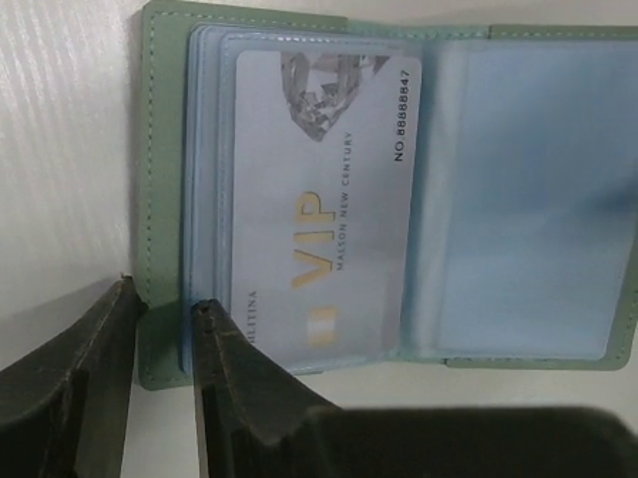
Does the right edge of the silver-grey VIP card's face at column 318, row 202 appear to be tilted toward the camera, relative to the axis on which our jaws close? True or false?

False

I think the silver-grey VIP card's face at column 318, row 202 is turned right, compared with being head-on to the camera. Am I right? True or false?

True

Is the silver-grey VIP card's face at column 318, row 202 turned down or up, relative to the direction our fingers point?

Up

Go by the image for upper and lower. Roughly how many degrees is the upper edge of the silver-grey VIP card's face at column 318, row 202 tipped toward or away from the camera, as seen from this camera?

Toward the camera by 8 deg

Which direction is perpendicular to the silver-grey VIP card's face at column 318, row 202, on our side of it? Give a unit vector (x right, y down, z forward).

(0.46, 0.18, -0.87)

